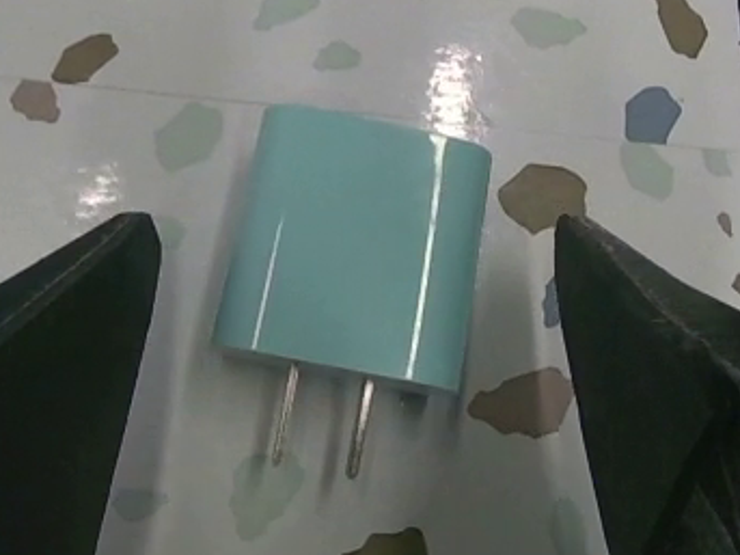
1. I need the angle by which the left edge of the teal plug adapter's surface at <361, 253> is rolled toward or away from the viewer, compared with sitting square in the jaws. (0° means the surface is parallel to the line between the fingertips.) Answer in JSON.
{"direction": "toward", "degrees": 12}
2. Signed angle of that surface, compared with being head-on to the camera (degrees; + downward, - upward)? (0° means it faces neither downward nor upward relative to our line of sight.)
-9
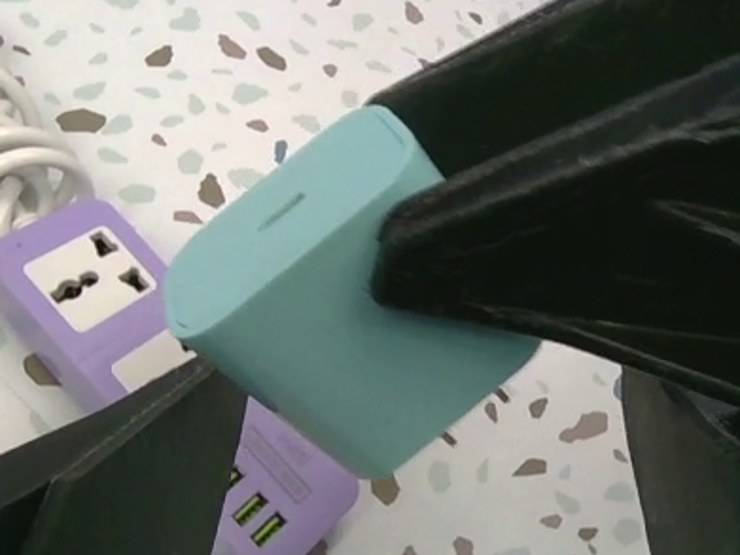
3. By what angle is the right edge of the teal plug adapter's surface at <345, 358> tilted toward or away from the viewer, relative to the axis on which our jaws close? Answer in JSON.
{"direction": "away", "degrees": 19}
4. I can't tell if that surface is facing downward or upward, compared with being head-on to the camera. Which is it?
down
